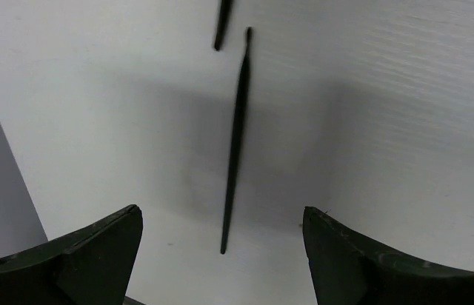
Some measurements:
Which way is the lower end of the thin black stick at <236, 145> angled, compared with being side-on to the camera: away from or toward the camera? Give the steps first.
Ends: lower <223, 253>; upper <250, 27>
Axis, upper to lower (right, down, forward): x=-0.10, y=0.83, z=0.55
Result: away

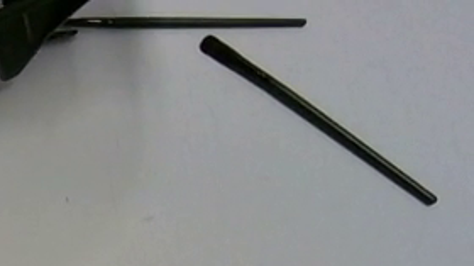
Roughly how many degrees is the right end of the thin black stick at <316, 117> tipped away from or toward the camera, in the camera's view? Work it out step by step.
Ends: right <435, 201>; left <204, 38>
Axis, left to right (right, down, forward): x=0.79, y=0.61, z=-0.09
Result: 2° toward

